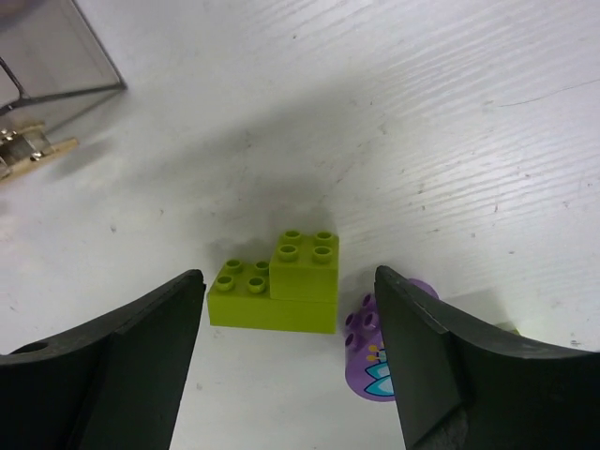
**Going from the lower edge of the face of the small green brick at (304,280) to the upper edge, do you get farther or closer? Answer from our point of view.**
Closer.

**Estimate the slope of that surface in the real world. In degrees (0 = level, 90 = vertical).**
6°.

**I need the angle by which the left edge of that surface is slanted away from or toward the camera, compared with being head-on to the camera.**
Away from the camera by 6°.

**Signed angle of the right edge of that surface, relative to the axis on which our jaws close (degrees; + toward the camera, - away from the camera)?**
6

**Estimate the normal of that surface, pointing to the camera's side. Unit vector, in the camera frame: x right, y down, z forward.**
(-0.11, 0.33, -0.94)

